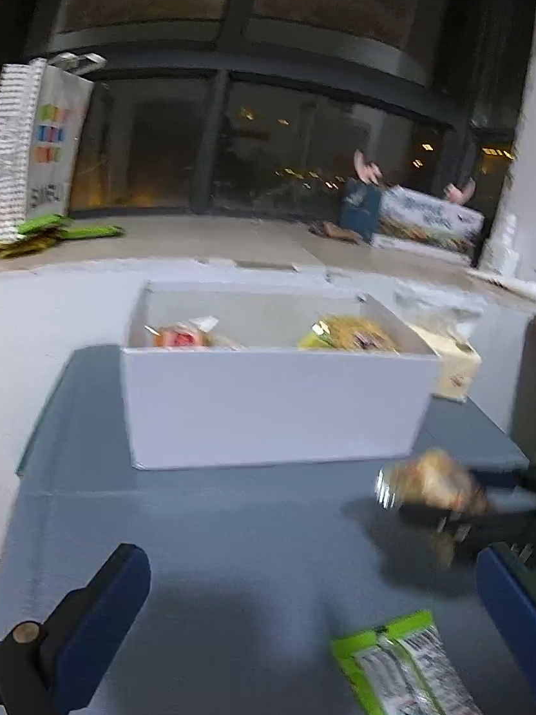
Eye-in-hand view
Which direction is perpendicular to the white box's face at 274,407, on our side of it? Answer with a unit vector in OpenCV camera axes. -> [0.18, 0.46, -0.87]
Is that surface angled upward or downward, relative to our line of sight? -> downward
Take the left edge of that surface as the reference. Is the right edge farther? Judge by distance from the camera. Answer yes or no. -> yes
